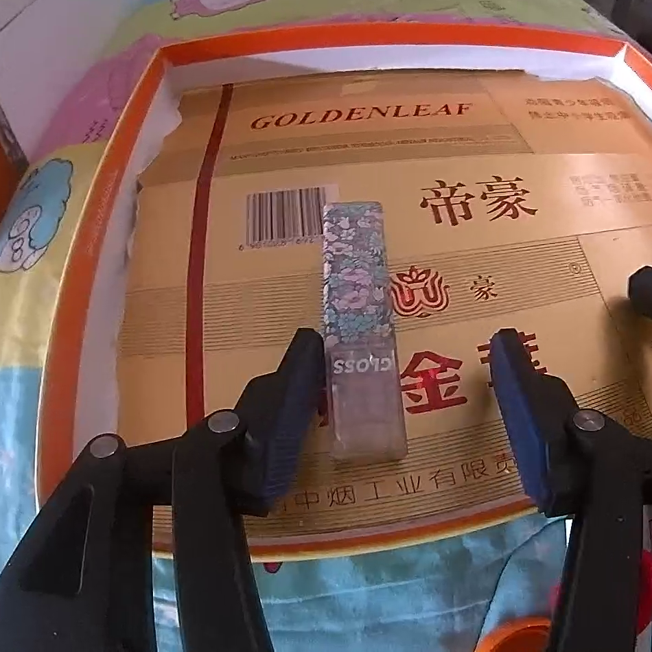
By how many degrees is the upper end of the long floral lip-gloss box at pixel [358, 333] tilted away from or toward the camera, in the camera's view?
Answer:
away from the camera by 23°
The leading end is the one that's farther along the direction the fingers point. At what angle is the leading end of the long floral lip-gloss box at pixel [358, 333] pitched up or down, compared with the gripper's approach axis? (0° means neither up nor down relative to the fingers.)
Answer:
up by 41°
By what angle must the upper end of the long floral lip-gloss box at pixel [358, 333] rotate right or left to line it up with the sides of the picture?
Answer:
turn it right by 5°
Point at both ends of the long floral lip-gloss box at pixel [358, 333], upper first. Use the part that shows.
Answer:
[348, 202] and [372, 463]
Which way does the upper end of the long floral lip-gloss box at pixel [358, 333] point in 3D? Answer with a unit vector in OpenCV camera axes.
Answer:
[-0.04, -0.93, 0.37]
